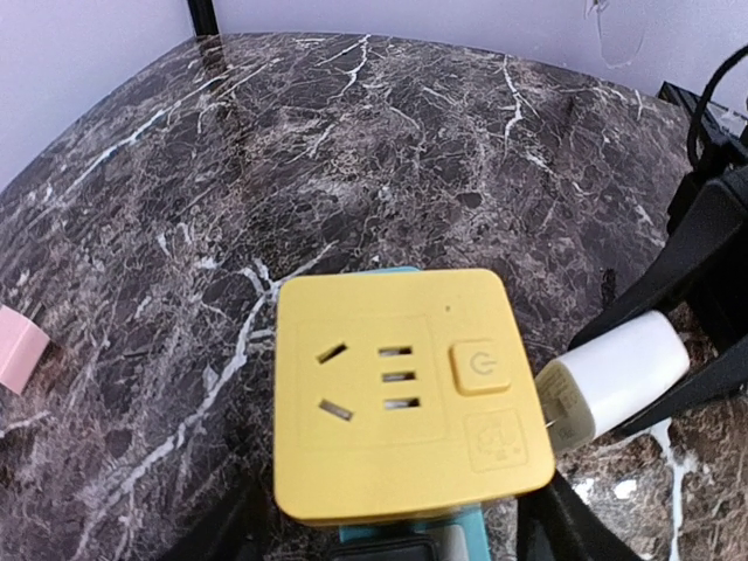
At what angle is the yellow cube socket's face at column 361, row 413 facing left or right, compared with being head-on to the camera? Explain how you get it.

Normal (right, down, forward): x=0.02, y=-0.60, z=-0.80
Result: 0°.

